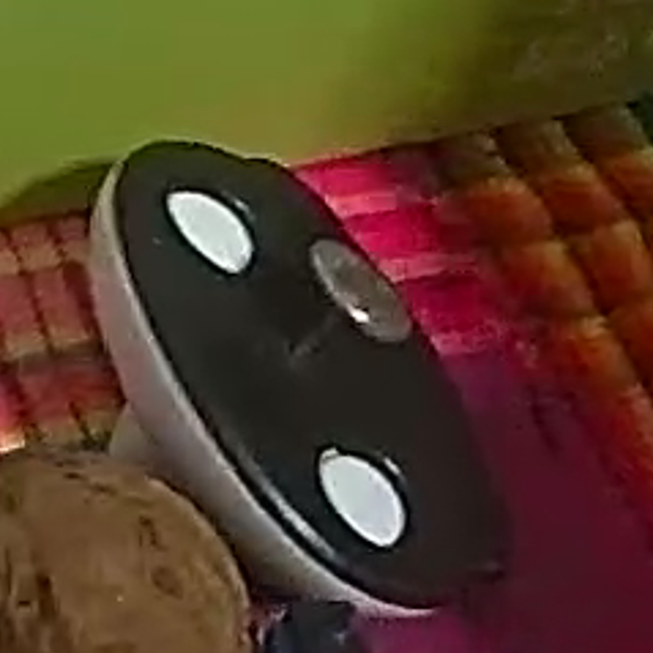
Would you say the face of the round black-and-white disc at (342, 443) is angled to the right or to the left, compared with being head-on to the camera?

To the right.

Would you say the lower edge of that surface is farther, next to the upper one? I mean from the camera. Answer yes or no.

No.

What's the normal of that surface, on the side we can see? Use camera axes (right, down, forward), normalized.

x=0.65, y=-0.50, z=-0.57

